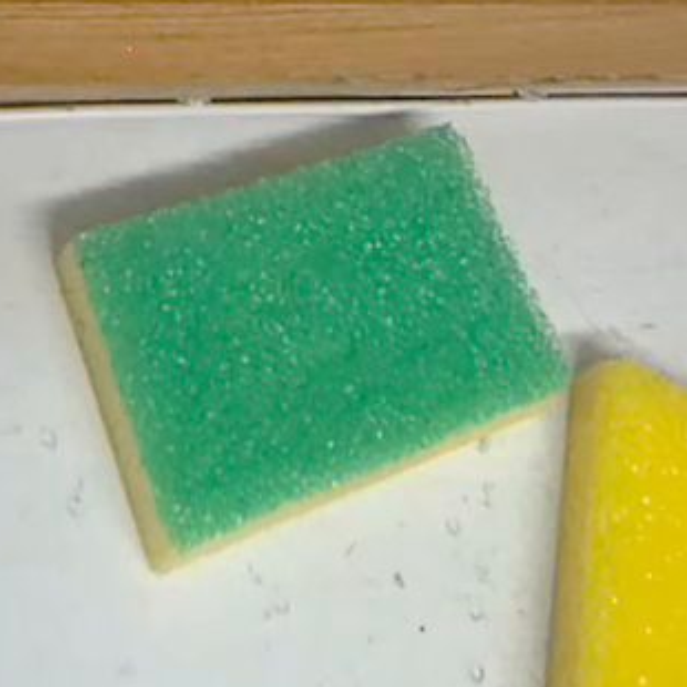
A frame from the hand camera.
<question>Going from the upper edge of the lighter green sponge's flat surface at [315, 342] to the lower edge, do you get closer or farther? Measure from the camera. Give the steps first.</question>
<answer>Normal (right, down, forward): [0.43, -0.29, -0.85]
Result: closer</answer>
